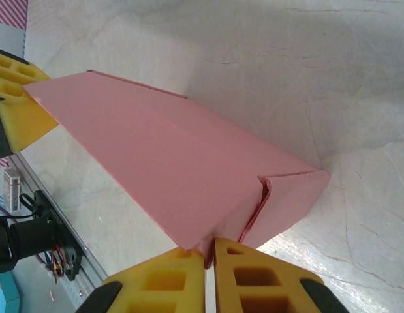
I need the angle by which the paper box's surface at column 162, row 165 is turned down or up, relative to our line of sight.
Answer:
51° up
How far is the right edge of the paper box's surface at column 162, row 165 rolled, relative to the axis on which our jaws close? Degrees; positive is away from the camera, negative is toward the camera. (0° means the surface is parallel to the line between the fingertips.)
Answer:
8
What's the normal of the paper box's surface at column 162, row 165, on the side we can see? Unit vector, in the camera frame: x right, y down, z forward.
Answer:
(0.11, -0.80, -0.59)
